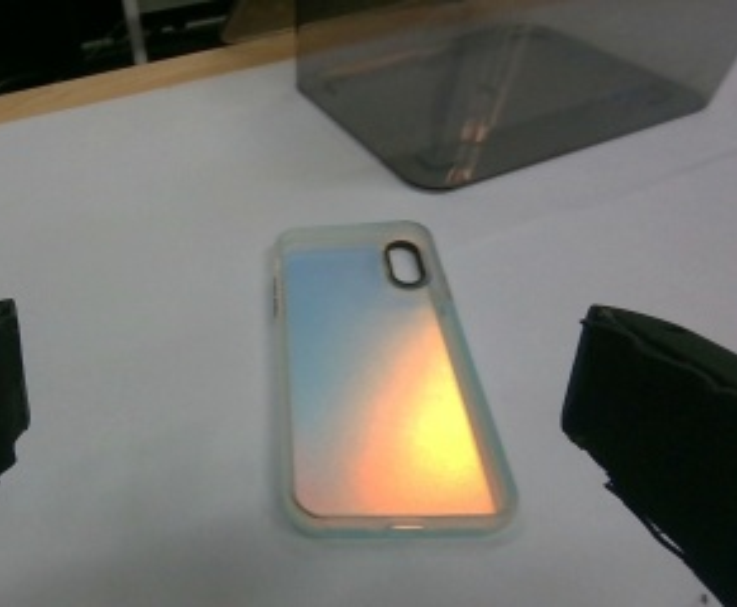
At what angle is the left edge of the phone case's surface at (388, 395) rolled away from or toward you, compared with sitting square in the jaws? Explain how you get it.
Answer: Normal (right, down, forward): (0.10, -0.69, -0.72)
Line between the fingertips: (0.98, 0.00, 0.22)
Result: 4° away from me
